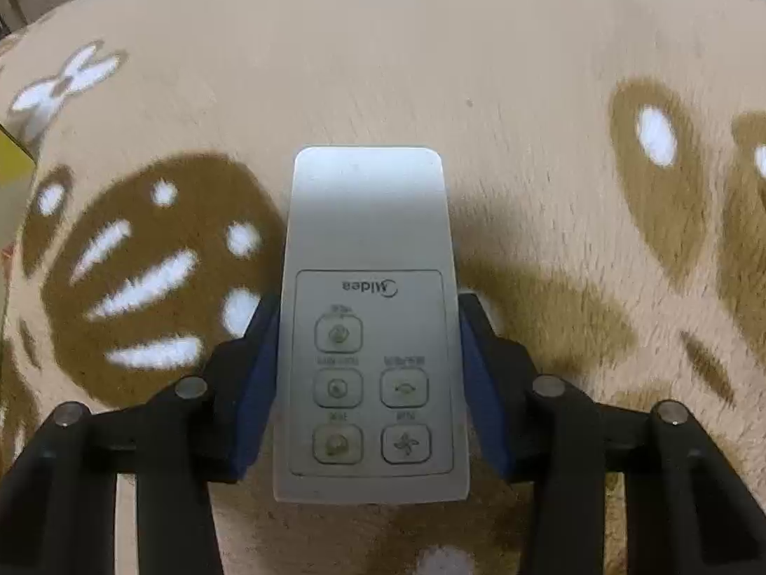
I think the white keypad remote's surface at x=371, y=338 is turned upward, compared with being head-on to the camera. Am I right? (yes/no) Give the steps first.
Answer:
Normal (right, down, forward): (0.02, -0.33, -0.94)
Result: Yes
